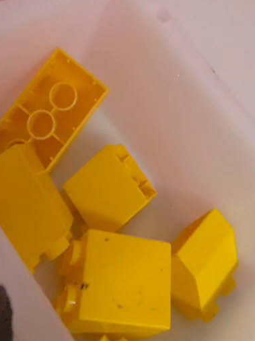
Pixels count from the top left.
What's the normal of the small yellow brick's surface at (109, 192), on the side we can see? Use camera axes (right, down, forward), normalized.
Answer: [0.12, -0.11, -0.99]
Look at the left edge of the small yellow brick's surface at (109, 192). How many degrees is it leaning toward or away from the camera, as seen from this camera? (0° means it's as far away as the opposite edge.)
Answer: 5° toward
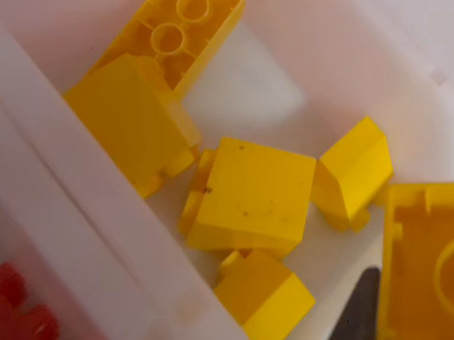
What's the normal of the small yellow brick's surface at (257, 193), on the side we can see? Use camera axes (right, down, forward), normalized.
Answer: [0.19, -0.32, -0.93]
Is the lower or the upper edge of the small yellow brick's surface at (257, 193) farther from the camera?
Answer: upper
